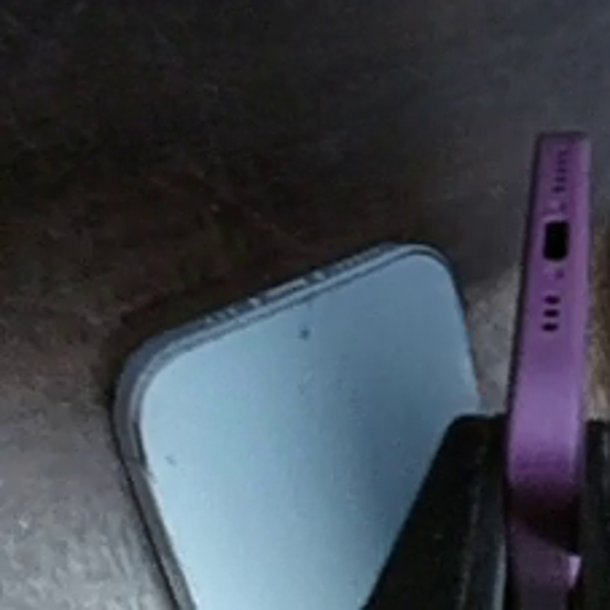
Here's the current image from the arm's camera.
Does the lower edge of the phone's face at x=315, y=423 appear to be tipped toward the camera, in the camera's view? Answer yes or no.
No.
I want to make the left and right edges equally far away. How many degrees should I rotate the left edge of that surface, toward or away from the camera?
Turn it 40 degrees away from the camera.
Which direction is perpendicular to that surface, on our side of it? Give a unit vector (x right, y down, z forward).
[0.63, 0.08, -0.77]
